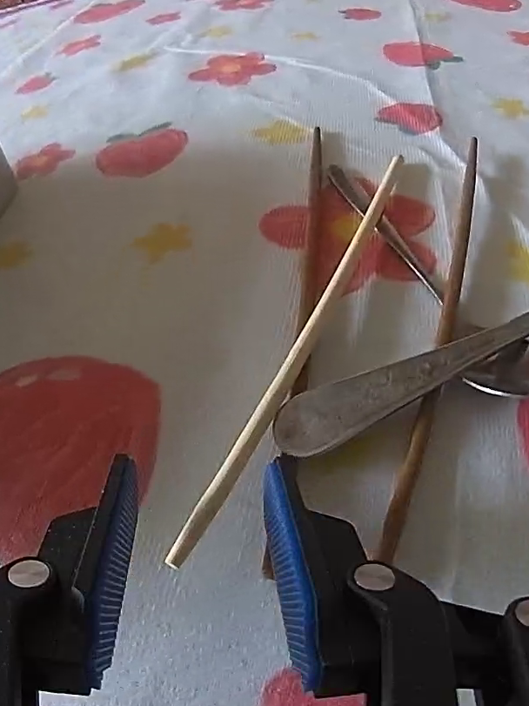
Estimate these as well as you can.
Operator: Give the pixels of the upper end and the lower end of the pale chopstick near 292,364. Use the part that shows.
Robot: 402,157 and 171,566
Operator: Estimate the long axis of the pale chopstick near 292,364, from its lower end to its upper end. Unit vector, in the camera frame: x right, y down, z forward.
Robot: (0.46, -0.75, 0.47)
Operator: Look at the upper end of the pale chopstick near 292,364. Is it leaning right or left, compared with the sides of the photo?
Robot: right
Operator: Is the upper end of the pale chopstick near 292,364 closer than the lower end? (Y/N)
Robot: N
